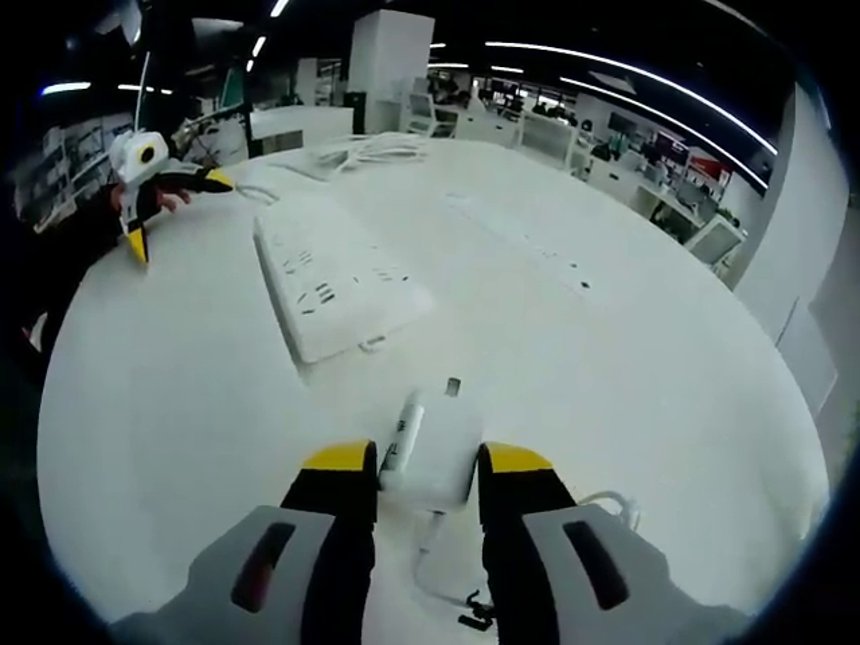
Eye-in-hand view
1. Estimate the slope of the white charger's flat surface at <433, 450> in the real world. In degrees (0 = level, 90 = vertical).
4 deg
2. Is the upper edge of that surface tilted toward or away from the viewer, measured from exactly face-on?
away
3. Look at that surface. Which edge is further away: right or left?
right
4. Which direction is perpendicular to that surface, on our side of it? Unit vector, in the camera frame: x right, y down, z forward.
[0.19, -0.68, -0.71]
